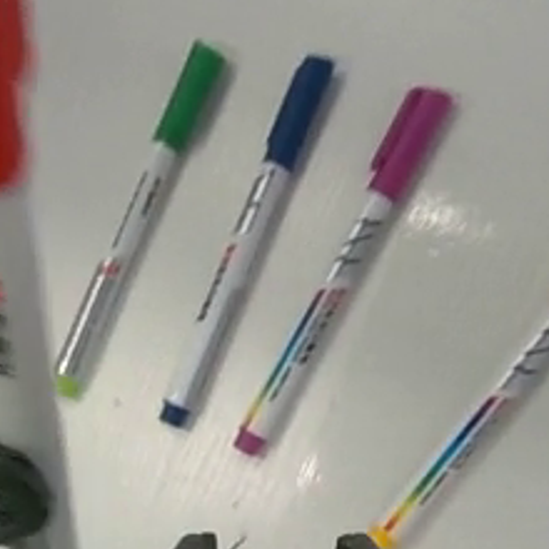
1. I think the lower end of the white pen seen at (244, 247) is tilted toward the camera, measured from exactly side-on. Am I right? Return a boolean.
true
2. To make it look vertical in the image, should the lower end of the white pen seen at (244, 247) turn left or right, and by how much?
turn it right by 22 degrees
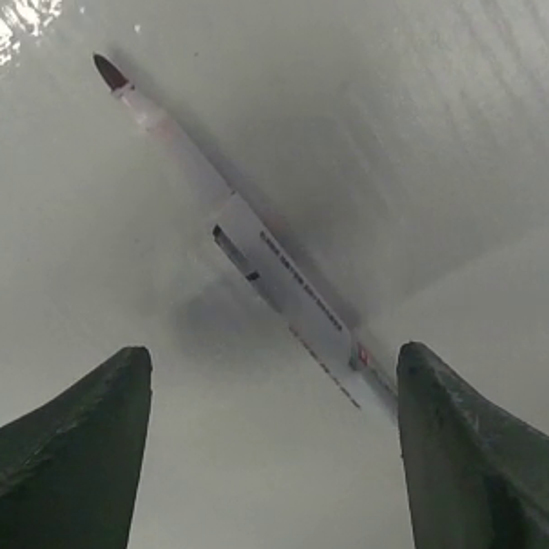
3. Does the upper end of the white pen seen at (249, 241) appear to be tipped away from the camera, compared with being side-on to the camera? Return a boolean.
false
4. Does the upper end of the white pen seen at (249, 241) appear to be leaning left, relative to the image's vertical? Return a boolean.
true
